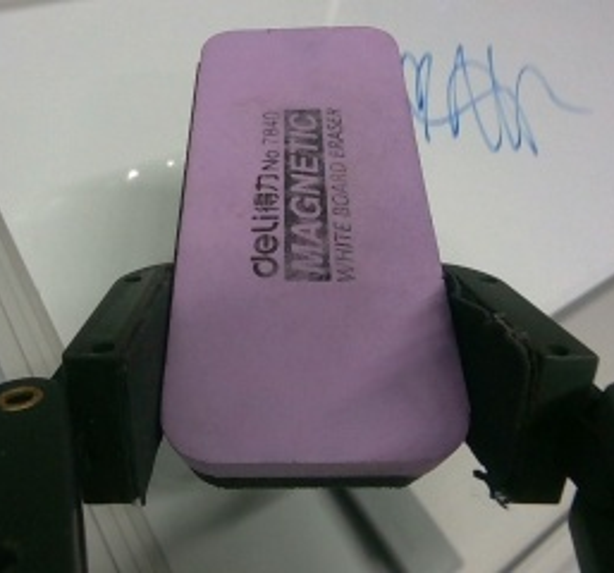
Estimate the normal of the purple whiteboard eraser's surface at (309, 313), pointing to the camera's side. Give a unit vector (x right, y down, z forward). [0.10, -0.44, -0.89]
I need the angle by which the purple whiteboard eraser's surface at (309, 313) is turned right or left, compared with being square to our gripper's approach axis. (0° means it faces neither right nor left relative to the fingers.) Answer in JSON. {"direction": "right", "degrees": 1}
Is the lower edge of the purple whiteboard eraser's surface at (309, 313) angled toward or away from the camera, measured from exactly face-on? toward
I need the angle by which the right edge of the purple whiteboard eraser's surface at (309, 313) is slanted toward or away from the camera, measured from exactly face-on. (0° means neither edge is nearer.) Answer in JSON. {"direction": "away", "degrees": 7}
